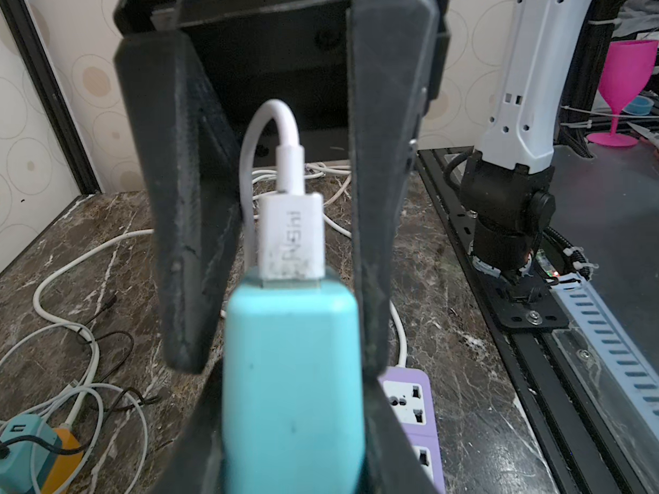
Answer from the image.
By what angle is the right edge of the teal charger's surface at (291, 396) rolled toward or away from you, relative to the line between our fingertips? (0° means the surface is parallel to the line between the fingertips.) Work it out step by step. Normal (right, down, forward): [0.12, 0.05, -0.99]
Line between the fingertips: [0.99, -0.02, 0.12]
Result: 0°
